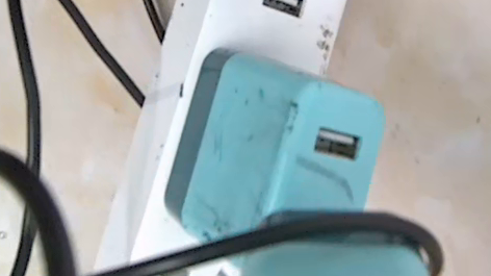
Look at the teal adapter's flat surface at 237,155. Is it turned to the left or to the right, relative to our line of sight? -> left
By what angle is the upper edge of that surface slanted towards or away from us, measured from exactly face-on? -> away by 3 degrees
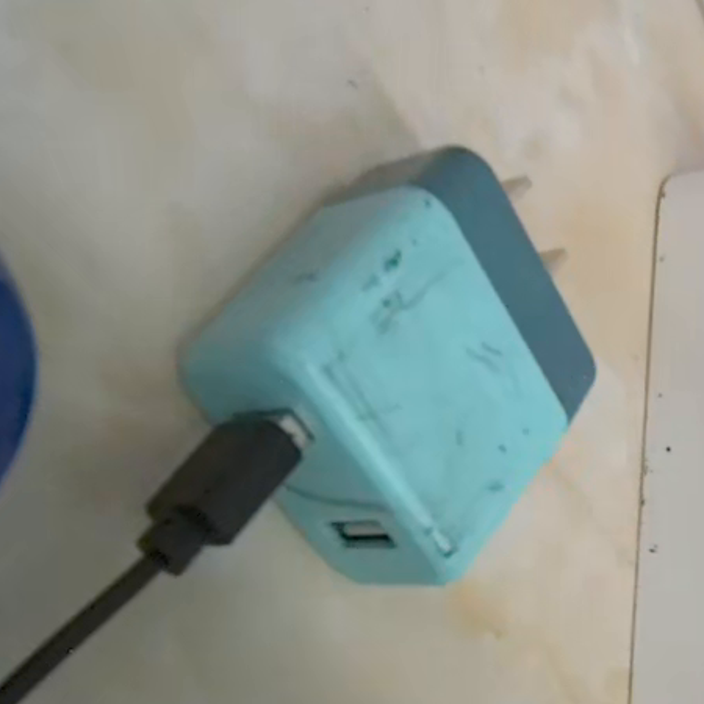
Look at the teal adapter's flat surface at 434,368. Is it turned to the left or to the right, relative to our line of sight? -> right
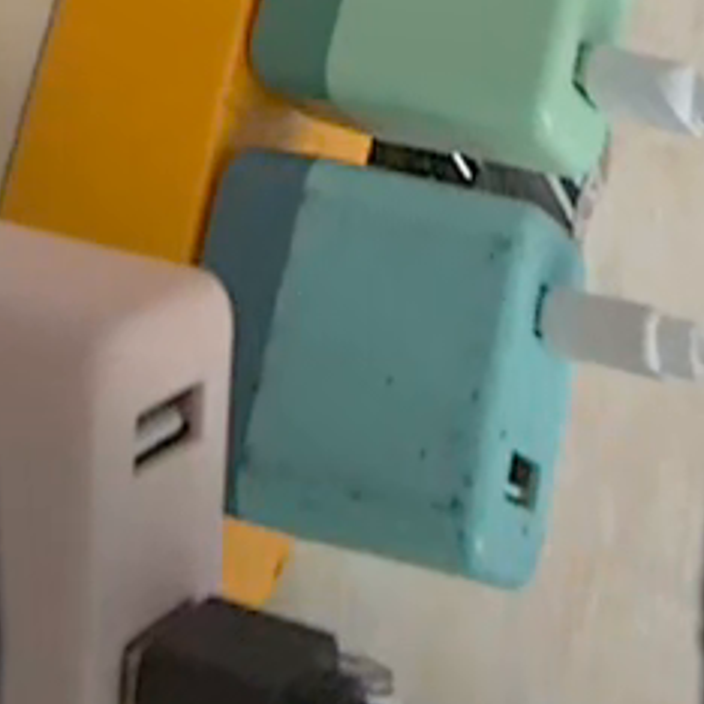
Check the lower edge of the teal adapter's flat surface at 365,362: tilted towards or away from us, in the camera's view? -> towards
